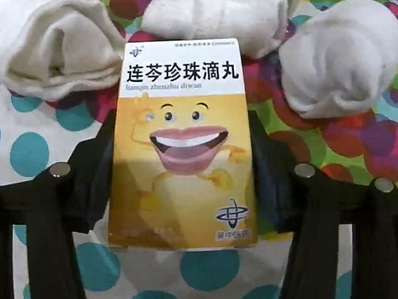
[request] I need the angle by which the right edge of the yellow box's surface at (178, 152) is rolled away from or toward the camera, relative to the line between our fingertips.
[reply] 5° toward the camera.
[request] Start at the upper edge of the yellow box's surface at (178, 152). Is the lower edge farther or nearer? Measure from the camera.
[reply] Nearer.
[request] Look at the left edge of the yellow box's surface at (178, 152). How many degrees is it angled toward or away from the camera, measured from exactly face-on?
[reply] 5° away from the camera.
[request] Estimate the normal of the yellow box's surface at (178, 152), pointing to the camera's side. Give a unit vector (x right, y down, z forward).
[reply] (-0.02, -0.21, -0.98)
